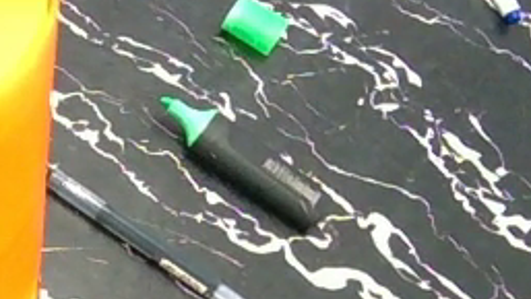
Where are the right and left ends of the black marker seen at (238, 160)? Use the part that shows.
(319, 218) and (160, 102)
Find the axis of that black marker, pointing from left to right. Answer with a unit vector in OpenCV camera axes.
[0.80, 0.60, 0.01]
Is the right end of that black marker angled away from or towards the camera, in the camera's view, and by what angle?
0°
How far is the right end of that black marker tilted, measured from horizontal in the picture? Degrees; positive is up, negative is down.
-36
